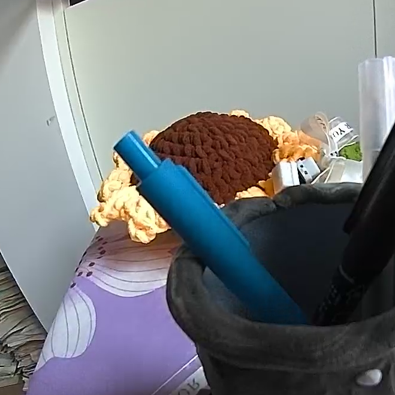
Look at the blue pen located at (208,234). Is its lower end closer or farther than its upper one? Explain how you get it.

Ends: lower (296,332); upper (124,134)
Axis, upper to lower (right, down, forward): x=0.64, y=0.75, z=0.15
Result: Farther

